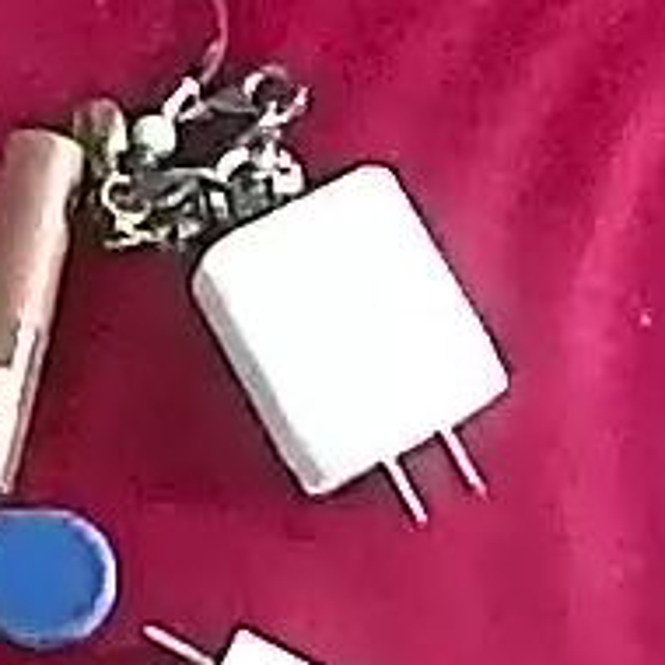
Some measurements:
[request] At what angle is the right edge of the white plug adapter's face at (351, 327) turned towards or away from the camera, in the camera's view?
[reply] 6 degrees away from the camera
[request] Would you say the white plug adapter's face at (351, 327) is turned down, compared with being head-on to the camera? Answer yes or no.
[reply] No
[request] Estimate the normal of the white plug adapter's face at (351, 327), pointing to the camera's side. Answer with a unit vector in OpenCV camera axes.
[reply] (0.09, -0.22, -0.97)
